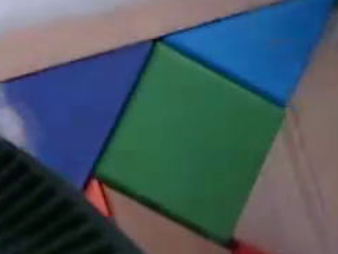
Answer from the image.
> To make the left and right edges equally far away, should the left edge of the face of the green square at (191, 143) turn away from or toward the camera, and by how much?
turn it 23 degrees away from the camera
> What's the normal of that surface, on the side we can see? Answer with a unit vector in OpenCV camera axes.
x=0.35, y=0.10, z=-0.93
